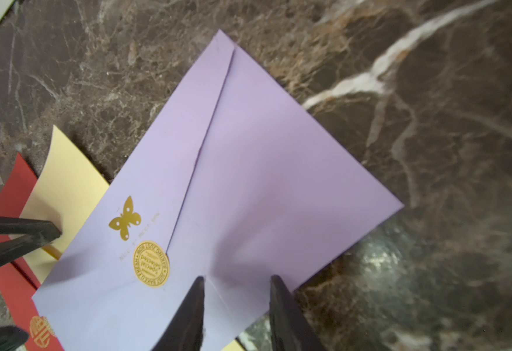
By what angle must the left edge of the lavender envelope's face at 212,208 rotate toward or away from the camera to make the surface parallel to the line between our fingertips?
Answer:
Turn it 17 degrees toward the camera
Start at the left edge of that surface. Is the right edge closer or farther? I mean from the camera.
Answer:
Closer
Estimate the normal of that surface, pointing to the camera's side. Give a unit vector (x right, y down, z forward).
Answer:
(-0.19, 0.06, -0.98)
